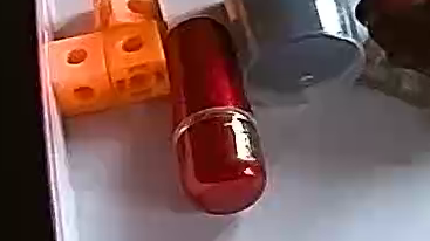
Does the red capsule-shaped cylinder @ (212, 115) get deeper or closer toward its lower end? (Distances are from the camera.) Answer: closer
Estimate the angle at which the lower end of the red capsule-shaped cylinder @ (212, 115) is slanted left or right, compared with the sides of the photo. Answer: 9 deg right
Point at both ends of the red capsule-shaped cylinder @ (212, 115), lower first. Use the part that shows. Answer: (228, 214) and (196, 17)
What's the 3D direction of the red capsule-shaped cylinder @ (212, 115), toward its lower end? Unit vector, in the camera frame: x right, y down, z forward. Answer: x=0.13, y=0.81, z=-0.57
